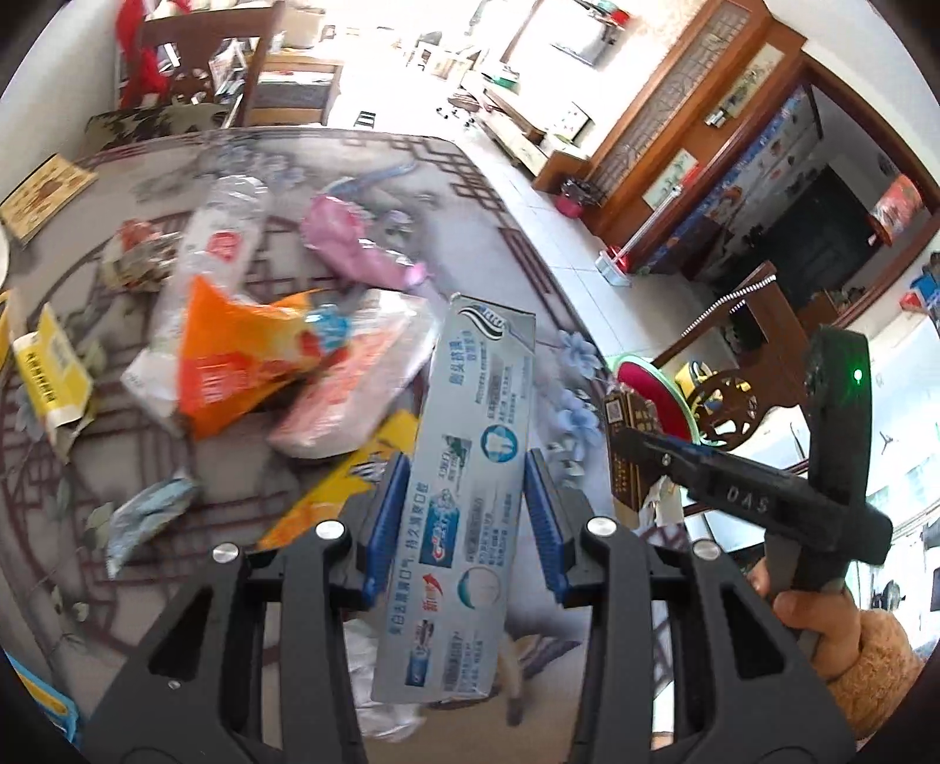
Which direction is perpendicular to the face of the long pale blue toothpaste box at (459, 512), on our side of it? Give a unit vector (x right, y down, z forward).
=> (0.23, -0.41, -0.88)
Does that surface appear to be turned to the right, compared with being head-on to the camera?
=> yes
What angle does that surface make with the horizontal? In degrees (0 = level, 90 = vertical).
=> 11 degrees
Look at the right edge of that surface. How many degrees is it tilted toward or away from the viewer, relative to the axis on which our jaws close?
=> away by 12 degrees
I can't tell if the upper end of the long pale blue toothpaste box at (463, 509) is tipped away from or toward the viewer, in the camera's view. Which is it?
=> away
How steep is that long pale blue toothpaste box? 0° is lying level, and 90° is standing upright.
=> 7 degrees
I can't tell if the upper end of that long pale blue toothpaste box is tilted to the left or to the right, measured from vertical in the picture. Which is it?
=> right
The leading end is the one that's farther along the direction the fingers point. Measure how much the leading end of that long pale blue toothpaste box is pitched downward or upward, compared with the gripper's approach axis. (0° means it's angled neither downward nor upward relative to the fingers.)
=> up by 46 degrees
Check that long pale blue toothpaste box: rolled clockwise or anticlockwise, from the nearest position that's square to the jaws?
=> clockwise
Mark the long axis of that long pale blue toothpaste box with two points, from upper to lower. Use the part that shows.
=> (497, 299) and (426, 712)
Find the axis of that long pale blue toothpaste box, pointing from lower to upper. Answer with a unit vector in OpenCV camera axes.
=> (0.16, -0.88, 0.45)
